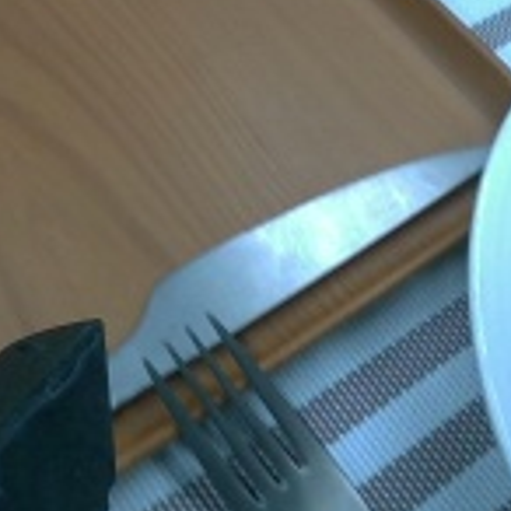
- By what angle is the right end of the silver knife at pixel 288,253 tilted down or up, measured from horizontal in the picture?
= up by 27 degrees
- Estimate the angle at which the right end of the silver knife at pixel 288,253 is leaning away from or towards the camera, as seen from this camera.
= away from the camera by 18 degrees
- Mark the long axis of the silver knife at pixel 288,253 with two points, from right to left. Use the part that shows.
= 488,149 and 85,358
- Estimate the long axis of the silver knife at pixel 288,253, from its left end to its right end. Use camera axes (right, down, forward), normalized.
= [0.86, -0.44, 0.24]
